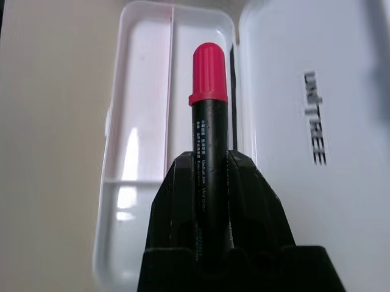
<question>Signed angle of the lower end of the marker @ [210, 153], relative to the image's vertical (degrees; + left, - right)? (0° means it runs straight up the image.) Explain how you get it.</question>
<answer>Ends: lower [212, 268]; upper [207, 42]
Result: -1</answer>
